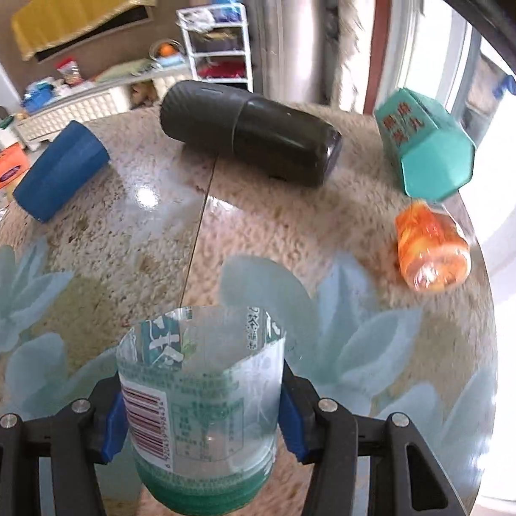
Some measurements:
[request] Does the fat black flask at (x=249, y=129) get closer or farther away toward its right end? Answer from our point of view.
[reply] closer
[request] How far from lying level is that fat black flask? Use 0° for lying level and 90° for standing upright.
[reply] 6 degrees
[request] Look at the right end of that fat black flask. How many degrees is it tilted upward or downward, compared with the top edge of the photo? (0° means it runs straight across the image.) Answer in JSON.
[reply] {"direction": "down", "degrees": 20}
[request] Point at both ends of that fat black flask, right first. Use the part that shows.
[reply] (x=334, y=167) and (x=160, y=103)
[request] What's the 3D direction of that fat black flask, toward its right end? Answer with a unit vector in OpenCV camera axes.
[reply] (0.85, 0.50, -0.14)
